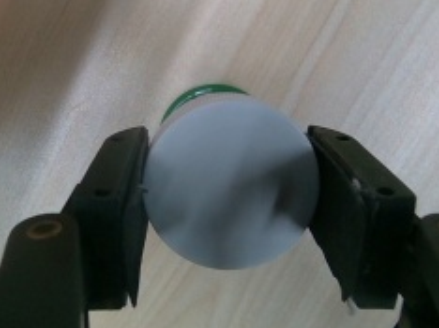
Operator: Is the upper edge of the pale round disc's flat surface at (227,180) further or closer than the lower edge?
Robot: closer
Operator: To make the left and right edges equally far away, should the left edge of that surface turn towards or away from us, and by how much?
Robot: turn it away from us by 9 degrees
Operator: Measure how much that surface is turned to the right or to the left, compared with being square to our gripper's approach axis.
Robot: right by 3 degrees
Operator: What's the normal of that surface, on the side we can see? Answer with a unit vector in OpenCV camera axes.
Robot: (0.14, 0.18, -0.97)
